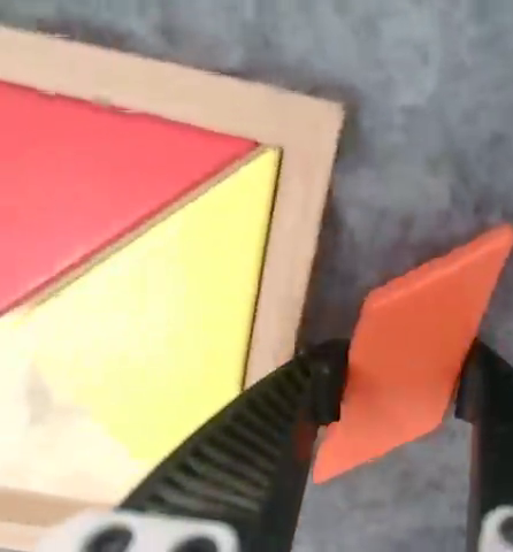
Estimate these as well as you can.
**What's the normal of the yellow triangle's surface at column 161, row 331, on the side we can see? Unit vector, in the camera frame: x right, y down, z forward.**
x=-0.20, y=0.33, z=-0.92

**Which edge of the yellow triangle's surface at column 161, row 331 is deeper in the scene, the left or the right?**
left

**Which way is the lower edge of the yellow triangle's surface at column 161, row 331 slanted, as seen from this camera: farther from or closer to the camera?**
farther

